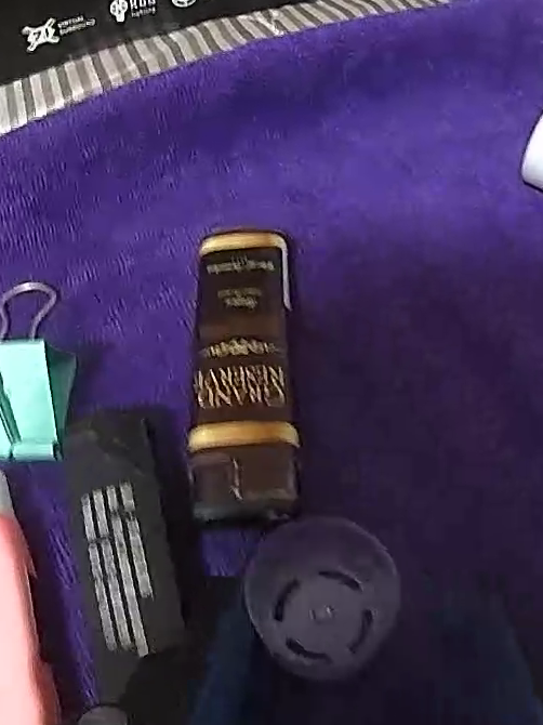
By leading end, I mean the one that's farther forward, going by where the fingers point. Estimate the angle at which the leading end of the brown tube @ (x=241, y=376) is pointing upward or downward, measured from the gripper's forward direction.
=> Upward by 46 degrees
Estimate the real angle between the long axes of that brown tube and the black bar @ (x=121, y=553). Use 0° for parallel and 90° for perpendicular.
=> 9 degrees
